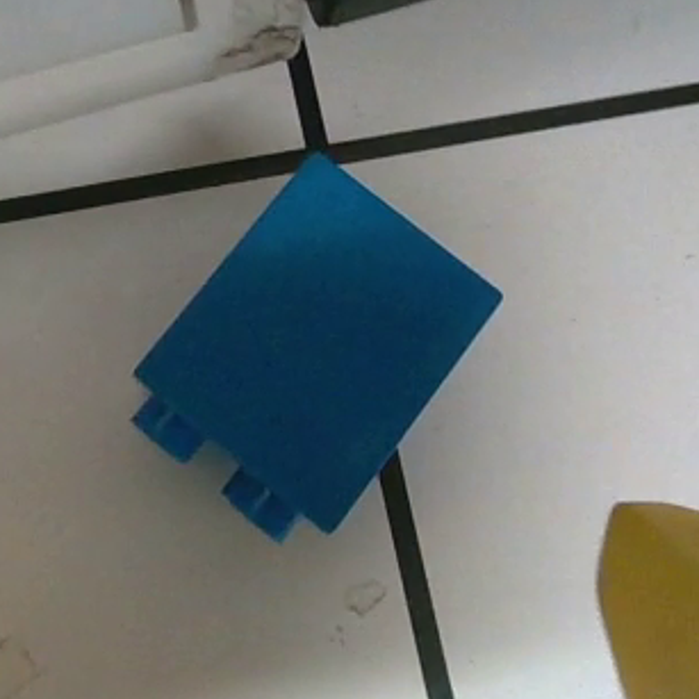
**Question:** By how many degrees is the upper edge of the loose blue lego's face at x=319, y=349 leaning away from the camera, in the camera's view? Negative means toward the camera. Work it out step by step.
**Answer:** Normal (right, down, forward): (0.17, -0.09, -0.98)
Result: 5

